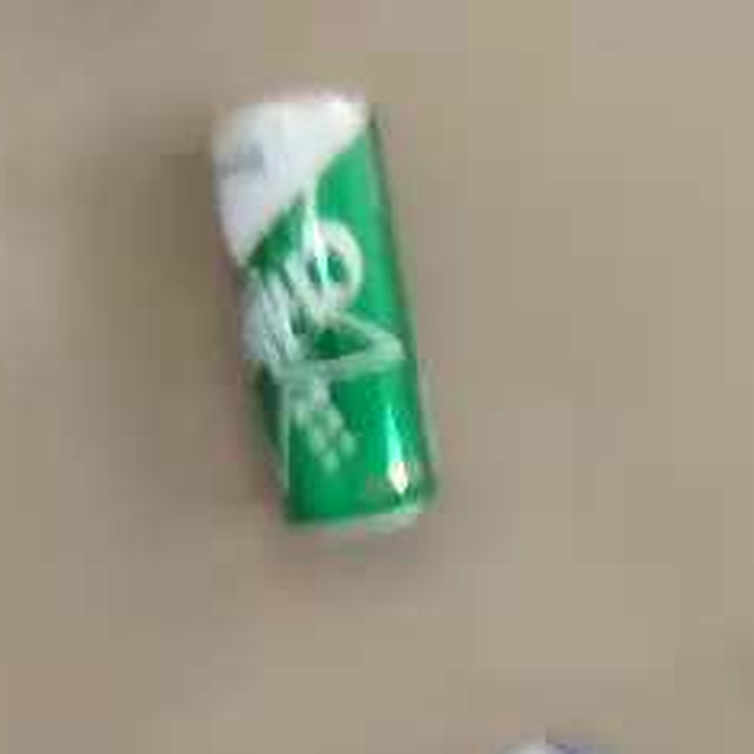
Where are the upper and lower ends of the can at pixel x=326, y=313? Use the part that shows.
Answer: x=290, y=96 and x=365, y=531
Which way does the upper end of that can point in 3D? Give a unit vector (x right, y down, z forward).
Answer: x=-0.17, y=-0.98, z=-0.11
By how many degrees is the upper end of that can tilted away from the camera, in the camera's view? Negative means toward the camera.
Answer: -3
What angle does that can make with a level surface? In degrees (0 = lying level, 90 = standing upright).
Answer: 3°
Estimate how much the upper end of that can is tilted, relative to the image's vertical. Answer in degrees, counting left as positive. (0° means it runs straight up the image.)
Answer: 10
